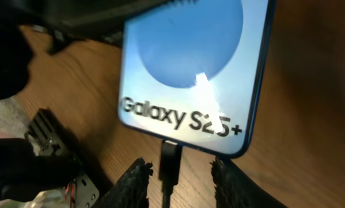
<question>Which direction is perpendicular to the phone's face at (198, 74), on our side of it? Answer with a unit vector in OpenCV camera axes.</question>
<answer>[-0.44, 0.07, -0.89]</answer>
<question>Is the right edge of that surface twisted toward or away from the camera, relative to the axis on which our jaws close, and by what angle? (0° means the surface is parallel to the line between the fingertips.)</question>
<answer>toward the camera by 26 degrees</answer>
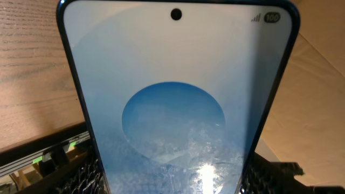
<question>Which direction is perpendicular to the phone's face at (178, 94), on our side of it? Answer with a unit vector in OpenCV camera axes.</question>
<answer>[-0.03, 0.44, -0.90]</answer>
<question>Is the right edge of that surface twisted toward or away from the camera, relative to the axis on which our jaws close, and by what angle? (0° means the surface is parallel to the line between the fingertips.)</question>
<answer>toward the camera by 1 degree</answer>
